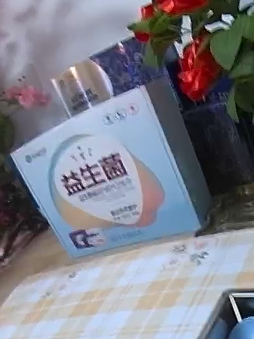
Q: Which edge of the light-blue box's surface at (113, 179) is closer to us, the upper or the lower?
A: the upper edge
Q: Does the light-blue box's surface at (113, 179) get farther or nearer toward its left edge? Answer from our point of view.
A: farther
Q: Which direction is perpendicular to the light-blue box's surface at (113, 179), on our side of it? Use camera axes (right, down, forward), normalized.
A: (-0.45, 0.38, -0.81)
